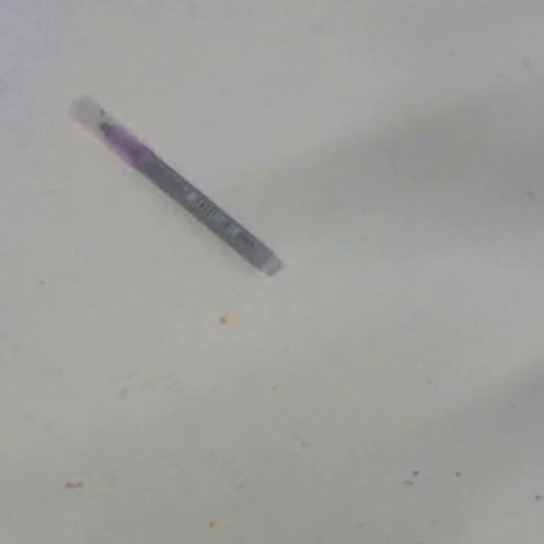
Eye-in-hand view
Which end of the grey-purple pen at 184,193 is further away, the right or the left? The left end.
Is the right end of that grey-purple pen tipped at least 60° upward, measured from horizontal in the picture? Nope.
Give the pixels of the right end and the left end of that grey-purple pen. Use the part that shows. 277,271 and 74,102
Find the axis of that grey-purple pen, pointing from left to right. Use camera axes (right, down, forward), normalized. (0.69, 0.60, -0.40)
